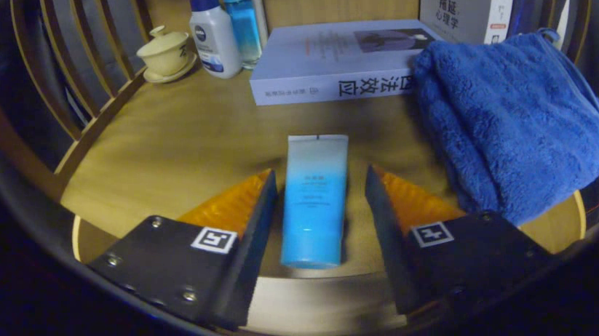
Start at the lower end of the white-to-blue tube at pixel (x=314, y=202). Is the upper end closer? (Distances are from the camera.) Nope
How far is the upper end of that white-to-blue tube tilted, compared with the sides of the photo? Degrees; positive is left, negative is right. -7
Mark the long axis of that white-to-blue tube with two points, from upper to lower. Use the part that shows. (x=323, y=134) and (x=306, y=268)
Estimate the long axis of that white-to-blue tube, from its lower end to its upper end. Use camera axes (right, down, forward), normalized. [0.14, -0.82, 0.55]
